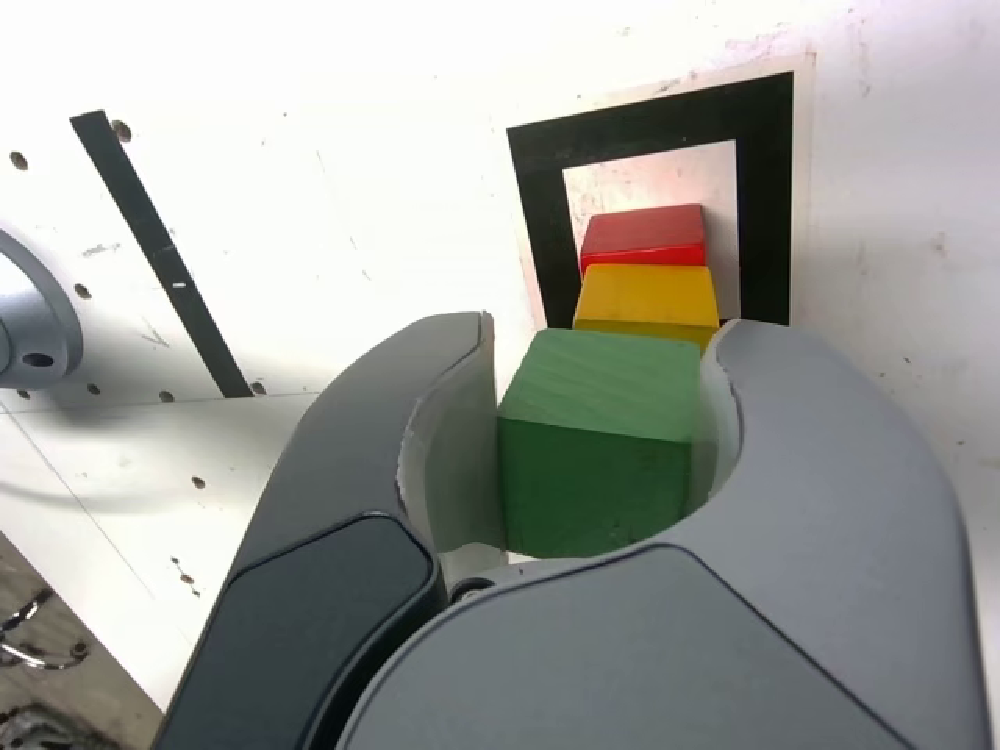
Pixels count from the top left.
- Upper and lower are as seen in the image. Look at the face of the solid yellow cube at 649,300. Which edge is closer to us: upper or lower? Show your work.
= Normal (right, down, forward): x=-0.10, y=-0.82, z=-0.56
Result: Lower
